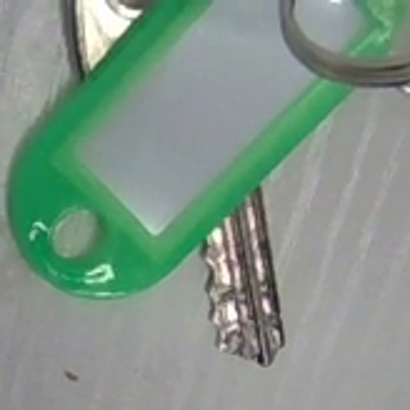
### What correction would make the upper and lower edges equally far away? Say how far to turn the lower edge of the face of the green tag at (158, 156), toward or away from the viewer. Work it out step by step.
Normal (right, down, forward): [0.40, 0.15, -0.91]
Result: Turn it toward the viewer by 7 degrees

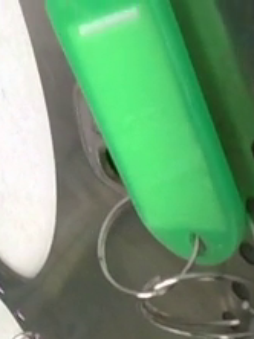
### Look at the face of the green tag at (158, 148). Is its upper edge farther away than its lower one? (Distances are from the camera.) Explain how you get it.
Normal (right, down, forward): [-0.46, 0.50, -0.74]
Result: Nope

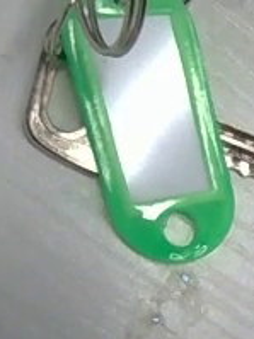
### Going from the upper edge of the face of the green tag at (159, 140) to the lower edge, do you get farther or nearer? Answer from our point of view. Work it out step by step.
Normal (right, down, forward): [0.07, -0.17, -0.98]
Result: Nearer

